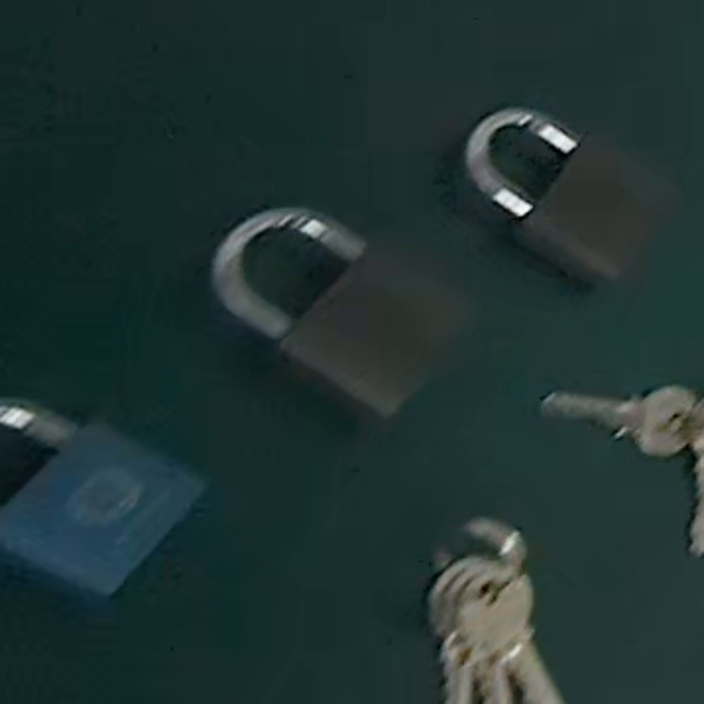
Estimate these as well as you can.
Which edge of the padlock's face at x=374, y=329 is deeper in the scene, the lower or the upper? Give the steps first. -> Normal (right, down, forward): x=0.39, y=-0.29, z=-0.87
Result: upper
